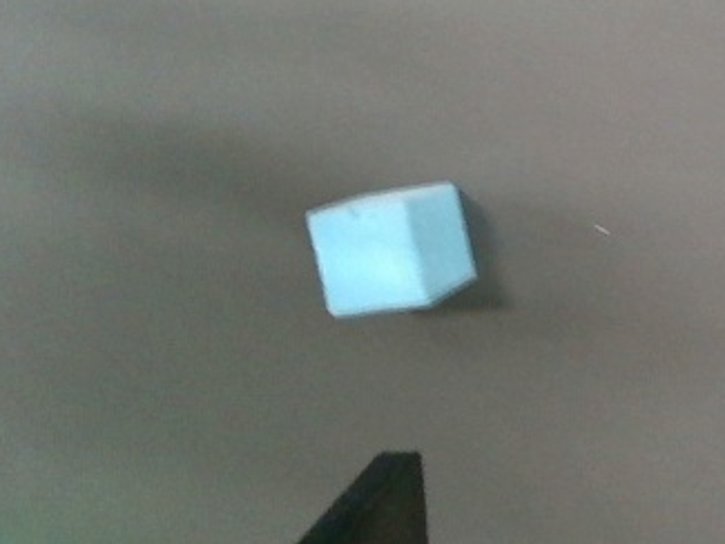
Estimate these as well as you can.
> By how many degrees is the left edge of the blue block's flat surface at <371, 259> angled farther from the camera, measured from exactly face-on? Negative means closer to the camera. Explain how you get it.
Normal (right, down, forward): (-0.51, 0.20, -0.84)
Result: 31
